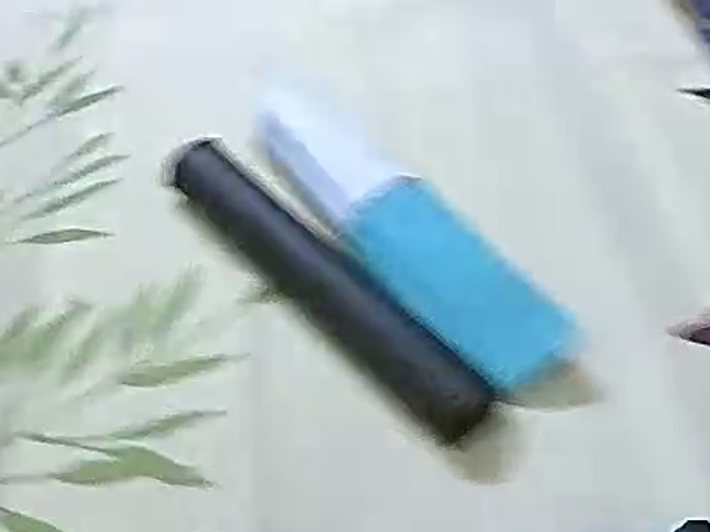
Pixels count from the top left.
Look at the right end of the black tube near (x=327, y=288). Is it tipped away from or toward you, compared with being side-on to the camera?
Toward

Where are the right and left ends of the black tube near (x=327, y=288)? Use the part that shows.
(x=477, y=426) and (x=180, y=150)

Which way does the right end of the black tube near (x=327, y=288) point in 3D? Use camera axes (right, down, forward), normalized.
[0.61, 0.54, -0.58]

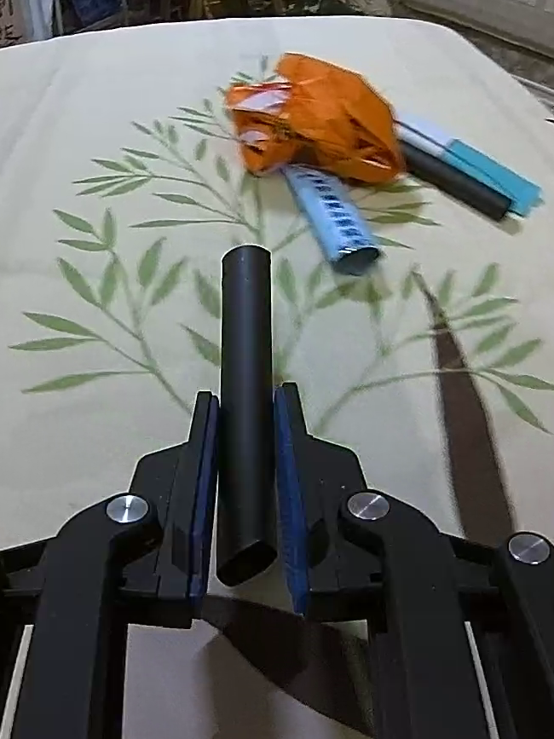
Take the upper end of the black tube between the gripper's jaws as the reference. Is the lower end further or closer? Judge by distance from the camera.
Closer

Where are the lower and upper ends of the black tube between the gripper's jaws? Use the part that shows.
(x=249, y=585) and (x=245, y=245)

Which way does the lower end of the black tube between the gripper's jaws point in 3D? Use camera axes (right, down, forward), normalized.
[0.04, 0.84, -0.54]

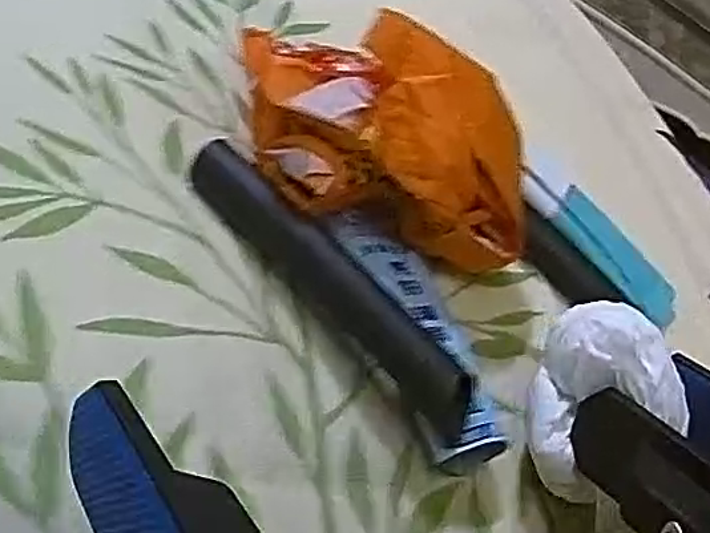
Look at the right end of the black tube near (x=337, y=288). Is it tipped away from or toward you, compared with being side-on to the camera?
Toward

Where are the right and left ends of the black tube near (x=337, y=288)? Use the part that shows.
(x=471, y=423) and (x=193, y=159)

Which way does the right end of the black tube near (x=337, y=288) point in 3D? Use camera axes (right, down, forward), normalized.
[0.72, 0.60, -0.35]

